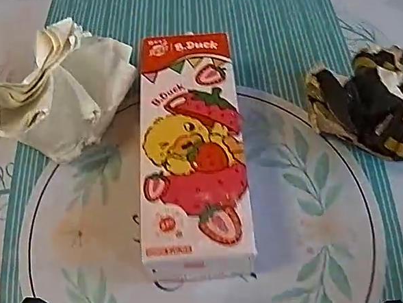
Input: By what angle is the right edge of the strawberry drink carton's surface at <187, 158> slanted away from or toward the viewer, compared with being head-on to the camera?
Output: toward by 3°
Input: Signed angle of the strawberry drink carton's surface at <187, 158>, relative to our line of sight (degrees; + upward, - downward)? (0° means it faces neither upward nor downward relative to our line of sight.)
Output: 30
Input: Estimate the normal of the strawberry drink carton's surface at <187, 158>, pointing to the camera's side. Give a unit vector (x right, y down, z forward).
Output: (-0.02, -0.52, -0.86)
